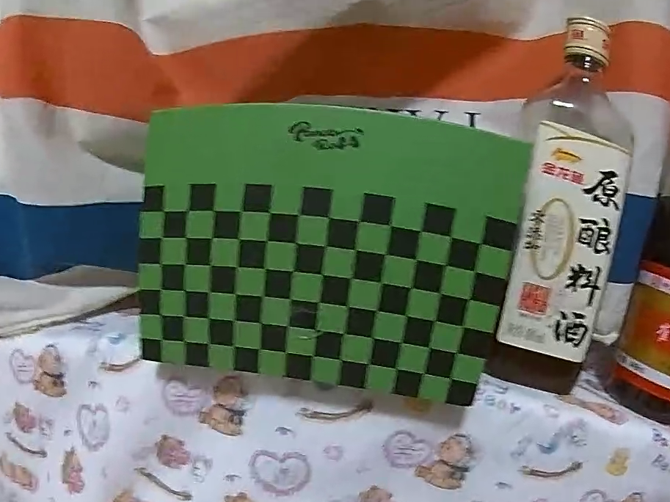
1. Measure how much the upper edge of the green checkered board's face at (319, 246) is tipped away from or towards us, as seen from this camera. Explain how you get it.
Normal (right, down, forward): x=-0.12, y=0.09, z=-0.99
Result: Towards by 5°.
